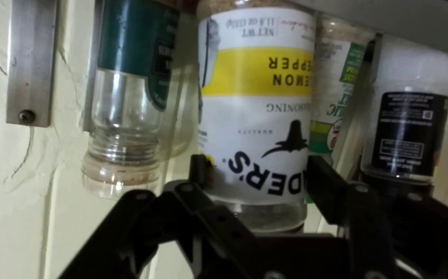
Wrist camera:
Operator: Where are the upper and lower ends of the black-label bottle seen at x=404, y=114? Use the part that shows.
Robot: x=408, y=30 and x=400, y=193
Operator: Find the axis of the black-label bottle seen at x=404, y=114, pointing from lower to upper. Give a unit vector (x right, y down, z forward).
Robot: [0.04, -1.00, -0.01]
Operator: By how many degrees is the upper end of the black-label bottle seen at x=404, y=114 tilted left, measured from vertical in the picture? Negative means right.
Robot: -3
